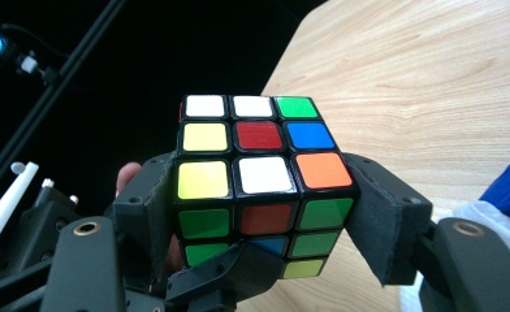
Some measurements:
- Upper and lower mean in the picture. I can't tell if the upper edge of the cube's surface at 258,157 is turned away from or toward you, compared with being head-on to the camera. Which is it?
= away
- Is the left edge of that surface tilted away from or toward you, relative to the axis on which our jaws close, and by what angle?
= toward by 4°
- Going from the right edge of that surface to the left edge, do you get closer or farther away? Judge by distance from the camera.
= closer
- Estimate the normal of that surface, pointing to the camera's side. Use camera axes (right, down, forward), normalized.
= (0.12, -0.69, -0.71)
